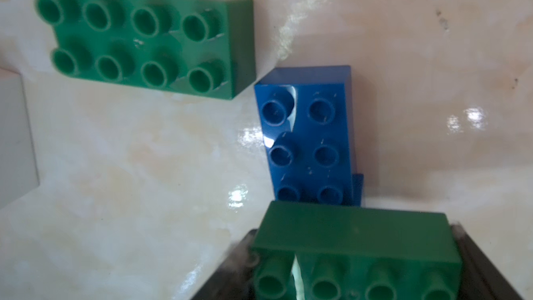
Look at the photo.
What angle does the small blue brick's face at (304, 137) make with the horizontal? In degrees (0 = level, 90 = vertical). 3°
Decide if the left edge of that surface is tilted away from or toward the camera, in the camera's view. away from the camera
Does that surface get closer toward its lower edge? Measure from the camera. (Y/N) N
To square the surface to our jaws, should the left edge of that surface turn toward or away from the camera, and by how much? turn it toward the camera by 4°
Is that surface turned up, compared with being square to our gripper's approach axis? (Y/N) Y
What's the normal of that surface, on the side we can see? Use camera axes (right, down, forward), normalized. [-0.33, 0.47, -0.82]
